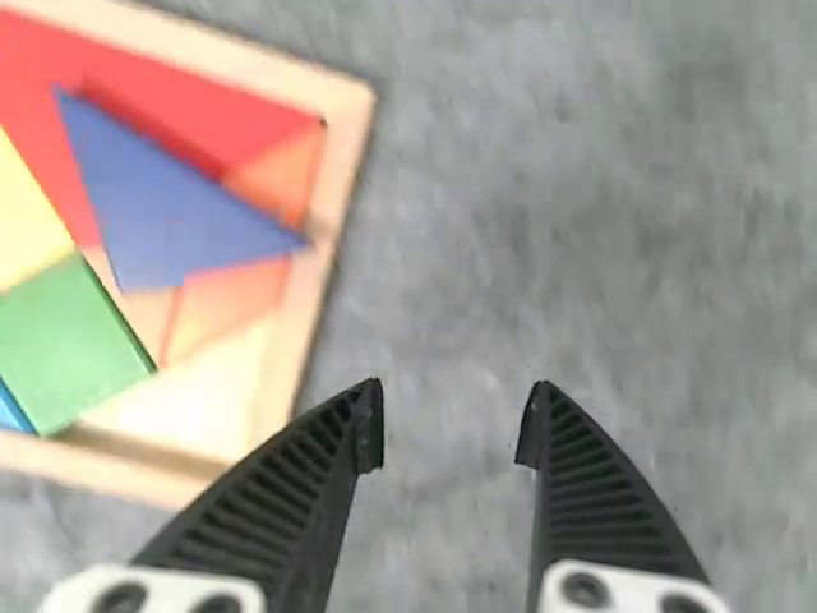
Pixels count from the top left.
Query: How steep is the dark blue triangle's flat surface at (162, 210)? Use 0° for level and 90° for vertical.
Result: 5°.
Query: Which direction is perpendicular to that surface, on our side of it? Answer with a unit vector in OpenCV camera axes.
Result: (0.01, 0.22, -0.98)
